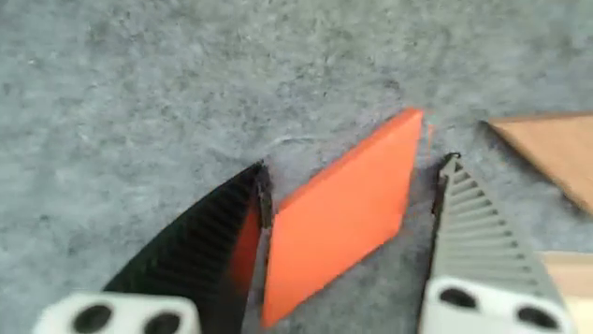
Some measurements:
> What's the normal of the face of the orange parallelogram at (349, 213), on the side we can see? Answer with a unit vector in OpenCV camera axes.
x=0.08, y=0.29, z=-0.95
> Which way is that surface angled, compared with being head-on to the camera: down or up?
Down.
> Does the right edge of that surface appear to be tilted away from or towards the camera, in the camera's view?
Away.
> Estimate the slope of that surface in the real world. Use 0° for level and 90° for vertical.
2°.
